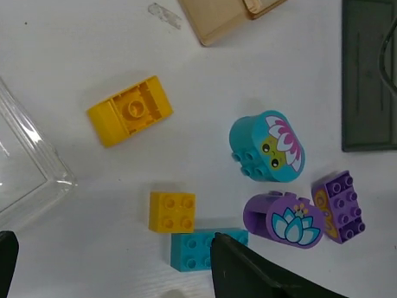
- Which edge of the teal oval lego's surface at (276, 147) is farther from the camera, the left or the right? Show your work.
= Normal (right, down, forward): x=0.49, y=-0.07, z=-0.87
Result: The right edge
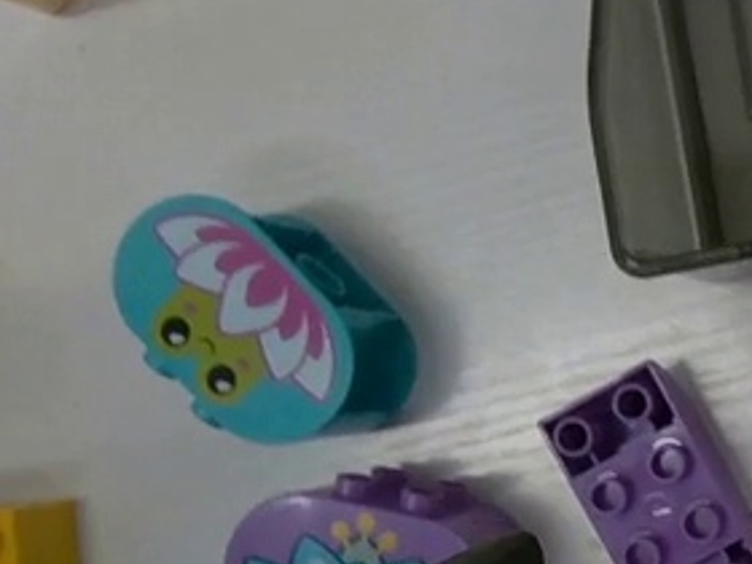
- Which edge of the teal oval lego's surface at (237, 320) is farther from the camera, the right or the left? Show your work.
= Normal (right, down, forward): x=-0.46, y=-0.06, z=-0.88
Result: The left edge
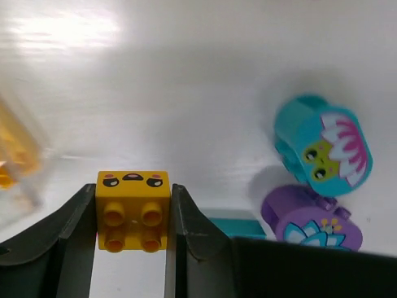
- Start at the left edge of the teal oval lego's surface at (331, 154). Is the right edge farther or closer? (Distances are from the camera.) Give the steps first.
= Normal (right, down, forward): x=0.15, y=0.38, z=-0.91
Result: Farther
